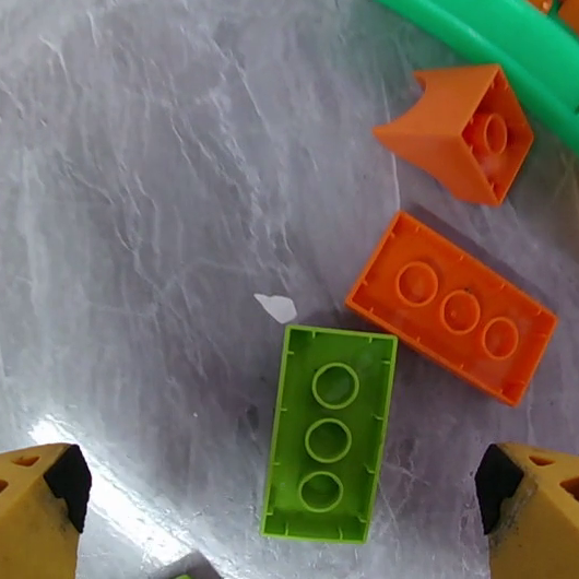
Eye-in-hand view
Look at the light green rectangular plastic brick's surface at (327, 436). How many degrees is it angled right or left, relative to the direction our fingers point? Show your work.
Normal (right, down, forward): (0.00, -0.08, -1.00)
Fingers: (-0.02, -0.53, 0.85)
Result: 1 degree left.
